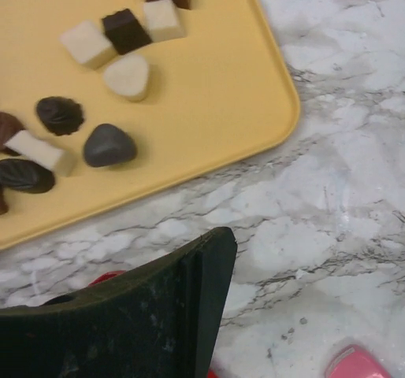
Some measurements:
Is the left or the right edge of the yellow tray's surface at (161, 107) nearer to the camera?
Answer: right
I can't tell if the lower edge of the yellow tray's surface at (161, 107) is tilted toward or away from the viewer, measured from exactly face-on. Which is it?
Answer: toward
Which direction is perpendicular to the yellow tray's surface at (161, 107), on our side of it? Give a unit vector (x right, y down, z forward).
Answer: [-0.24, -0.11, -0.97]
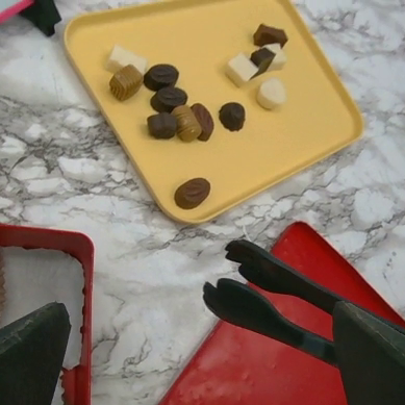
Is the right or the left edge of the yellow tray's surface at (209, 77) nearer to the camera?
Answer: left
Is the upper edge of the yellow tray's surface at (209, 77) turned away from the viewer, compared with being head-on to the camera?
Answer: yep
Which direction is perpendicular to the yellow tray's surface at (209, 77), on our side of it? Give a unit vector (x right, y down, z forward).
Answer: [0.42, -0.38, -0.83]
